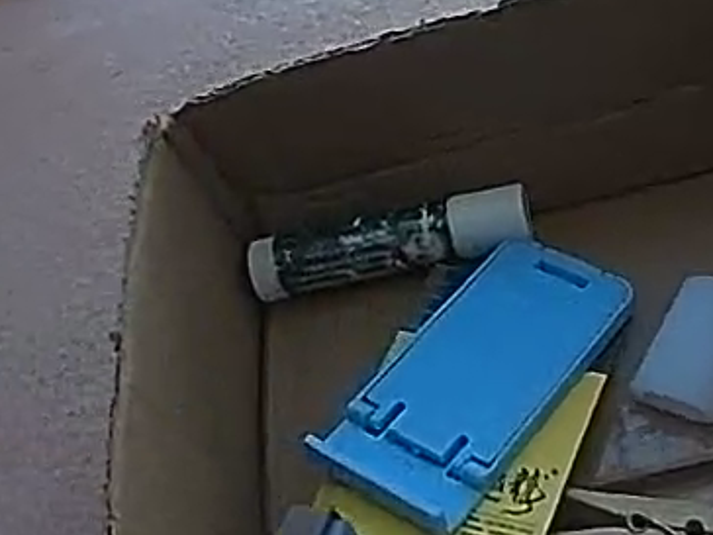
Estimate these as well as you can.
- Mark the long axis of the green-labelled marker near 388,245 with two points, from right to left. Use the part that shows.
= 528,212 and 247,278
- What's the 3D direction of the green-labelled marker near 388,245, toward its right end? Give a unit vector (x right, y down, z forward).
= (0.95, -0.22, -0.23)
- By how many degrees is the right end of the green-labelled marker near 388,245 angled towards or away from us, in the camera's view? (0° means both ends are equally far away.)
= 12 degrees towards.
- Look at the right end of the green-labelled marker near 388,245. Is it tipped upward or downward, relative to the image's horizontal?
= Up.
